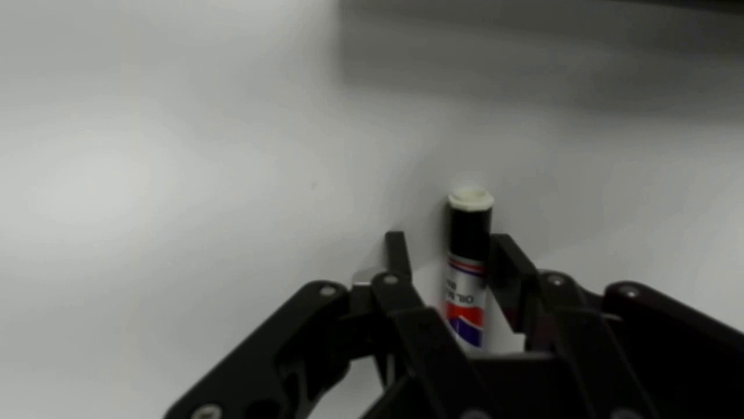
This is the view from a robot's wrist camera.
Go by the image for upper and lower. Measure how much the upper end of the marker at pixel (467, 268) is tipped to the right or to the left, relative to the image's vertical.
3 deg right
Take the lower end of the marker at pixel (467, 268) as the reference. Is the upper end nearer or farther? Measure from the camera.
nearer
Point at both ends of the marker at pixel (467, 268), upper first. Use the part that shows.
(471, 188) and (463, 352)
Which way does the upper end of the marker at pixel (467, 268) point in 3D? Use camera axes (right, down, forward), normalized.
x=-0.03, y=-0.94, z=-0.34
